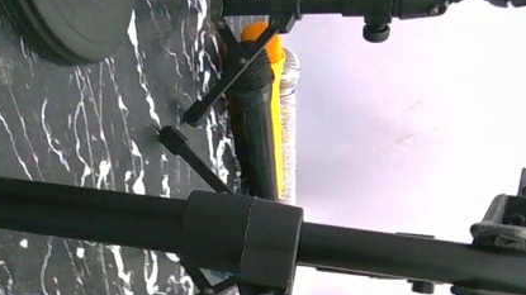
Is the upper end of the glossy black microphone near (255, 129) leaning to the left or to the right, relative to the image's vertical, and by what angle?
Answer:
left by 4 degrees
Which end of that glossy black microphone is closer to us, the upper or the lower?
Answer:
upper
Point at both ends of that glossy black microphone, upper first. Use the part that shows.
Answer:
(249, 51) and (260, 201)
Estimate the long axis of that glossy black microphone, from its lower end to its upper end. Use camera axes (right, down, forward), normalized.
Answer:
[-0.04, -0.71, -0.70]
